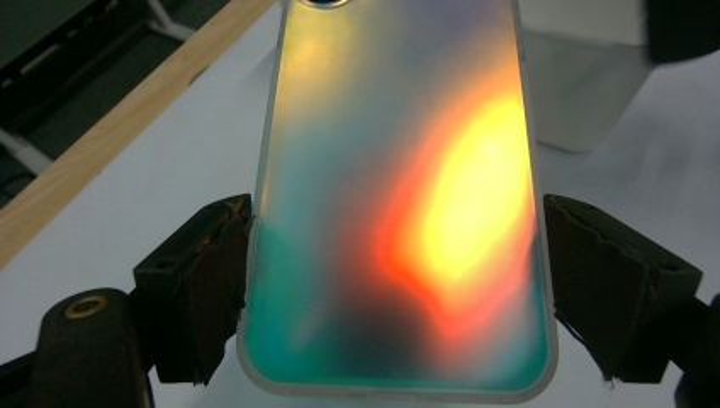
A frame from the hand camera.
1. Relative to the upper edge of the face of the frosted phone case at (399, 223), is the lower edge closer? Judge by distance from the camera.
yes
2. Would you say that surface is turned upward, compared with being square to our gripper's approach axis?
yes
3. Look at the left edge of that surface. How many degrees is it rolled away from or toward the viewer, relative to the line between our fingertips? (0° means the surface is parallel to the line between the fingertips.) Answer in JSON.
{"direction": "away", "degrees": 5}
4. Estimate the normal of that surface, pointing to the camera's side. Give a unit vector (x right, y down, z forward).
x=-0.08, y=-0.27, z=-0.96
